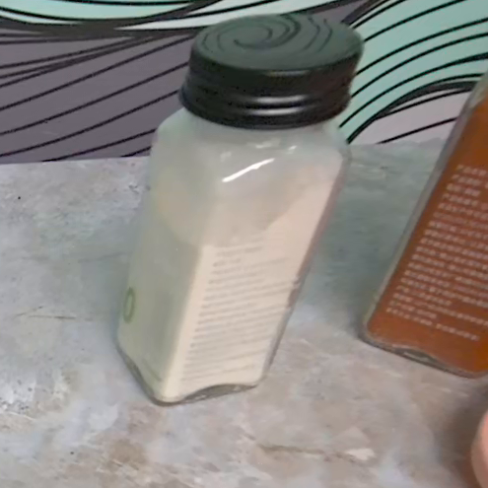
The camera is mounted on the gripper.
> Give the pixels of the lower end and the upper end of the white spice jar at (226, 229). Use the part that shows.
(169, 405) and (296, 13)
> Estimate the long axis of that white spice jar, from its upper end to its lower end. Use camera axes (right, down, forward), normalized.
x=-0.24, y=0.88, z=0.40
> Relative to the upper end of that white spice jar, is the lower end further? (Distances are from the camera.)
Yep.
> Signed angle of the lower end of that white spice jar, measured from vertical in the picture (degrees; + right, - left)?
-18
